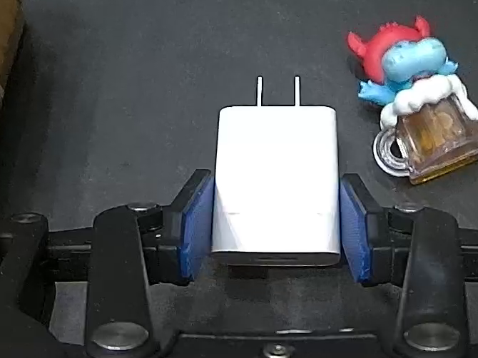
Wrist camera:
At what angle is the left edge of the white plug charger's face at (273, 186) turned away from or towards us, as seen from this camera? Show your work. Normal (right, down, forward): x=-0.14, y=-0.38, z=-0.92
Result: away by 5°
